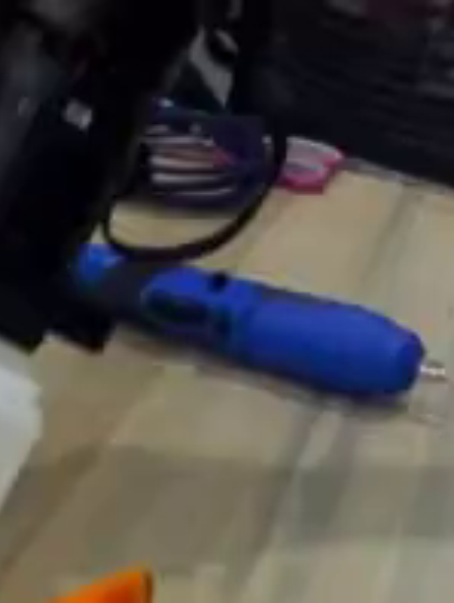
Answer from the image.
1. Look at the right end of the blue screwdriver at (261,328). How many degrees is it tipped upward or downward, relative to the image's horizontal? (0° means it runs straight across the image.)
Down by 16 degrees
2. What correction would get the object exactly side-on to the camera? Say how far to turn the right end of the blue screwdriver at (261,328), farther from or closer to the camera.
Turn it farther from the camera by 12 degrees
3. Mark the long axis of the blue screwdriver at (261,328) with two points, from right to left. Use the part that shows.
(451,381) and (73,276)
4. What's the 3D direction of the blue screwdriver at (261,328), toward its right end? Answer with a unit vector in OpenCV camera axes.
(0.94, 0.26, -0.24)
